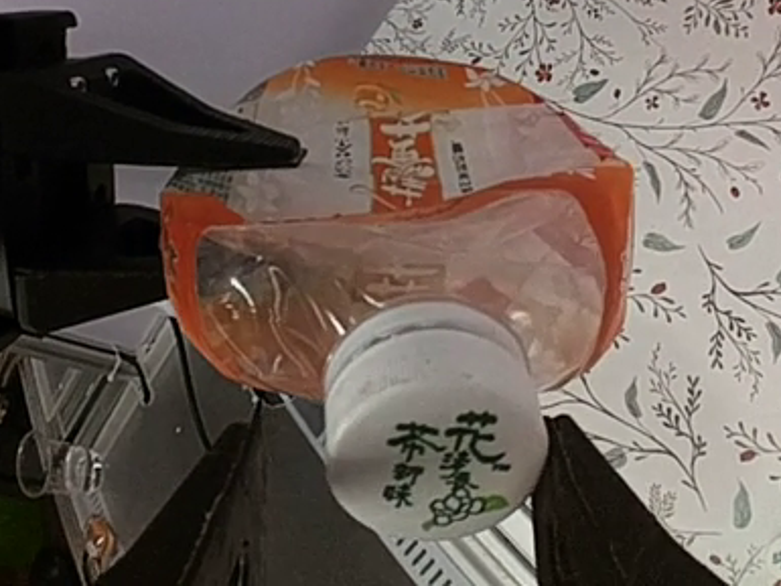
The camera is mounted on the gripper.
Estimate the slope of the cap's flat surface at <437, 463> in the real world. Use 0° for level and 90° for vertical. 56 deg
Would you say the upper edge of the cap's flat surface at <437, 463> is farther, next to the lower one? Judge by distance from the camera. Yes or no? no
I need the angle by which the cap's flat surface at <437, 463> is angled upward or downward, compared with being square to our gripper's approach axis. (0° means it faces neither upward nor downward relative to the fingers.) 16 deg up
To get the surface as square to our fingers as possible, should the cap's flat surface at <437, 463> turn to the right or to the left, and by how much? turn it 2 deg left
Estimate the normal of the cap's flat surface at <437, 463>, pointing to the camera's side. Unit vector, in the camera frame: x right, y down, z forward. [0.03, 0.43, -0.90]
